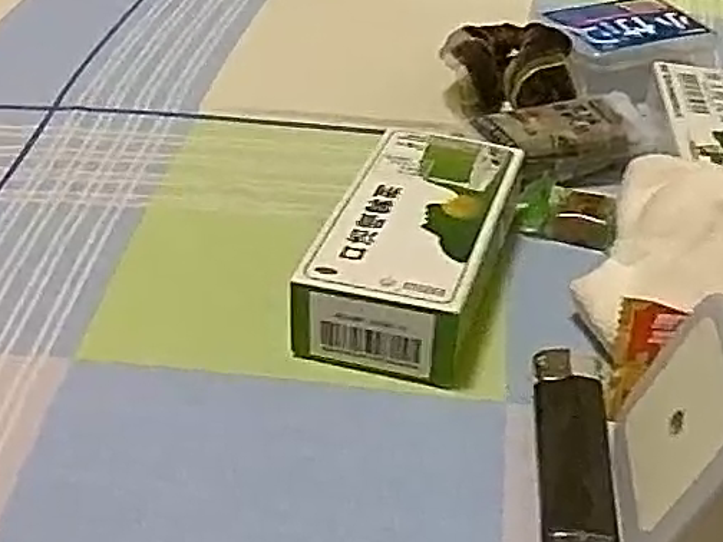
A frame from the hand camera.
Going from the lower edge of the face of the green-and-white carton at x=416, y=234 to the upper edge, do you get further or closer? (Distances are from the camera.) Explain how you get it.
Normal (right, down, forward): x=0.03, y=-0.81, z=-0.58
Result: further

